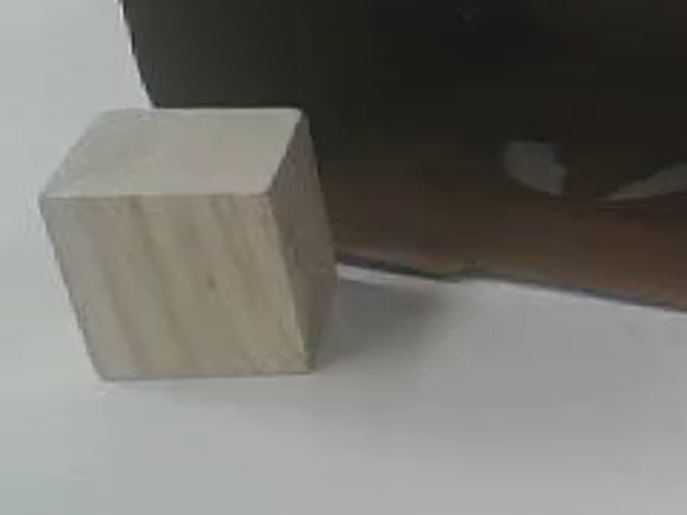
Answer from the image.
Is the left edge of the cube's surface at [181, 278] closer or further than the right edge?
Further
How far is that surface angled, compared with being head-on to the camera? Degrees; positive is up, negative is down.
-31
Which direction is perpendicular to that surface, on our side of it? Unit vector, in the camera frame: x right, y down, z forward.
[-0.16, 0.49, -0.86]
